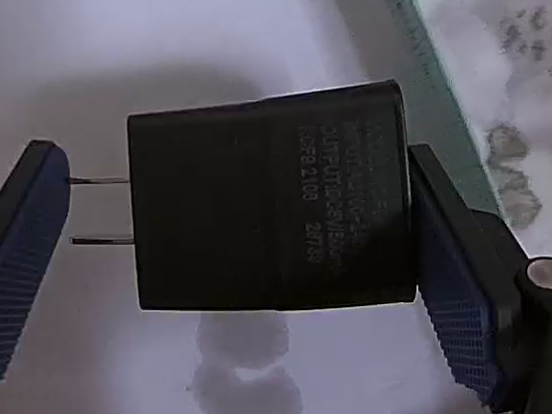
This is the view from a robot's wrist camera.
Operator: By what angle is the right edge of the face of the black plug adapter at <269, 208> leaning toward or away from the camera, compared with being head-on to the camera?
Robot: Toward by 5°.
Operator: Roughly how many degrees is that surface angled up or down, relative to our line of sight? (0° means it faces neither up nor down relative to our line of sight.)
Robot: Down by 7°.
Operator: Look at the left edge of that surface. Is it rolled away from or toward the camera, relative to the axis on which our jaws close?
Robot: Away.
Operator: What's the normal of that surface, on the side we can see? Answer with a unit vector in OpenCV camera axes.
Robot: [-0.08, 0.11, -0.99]
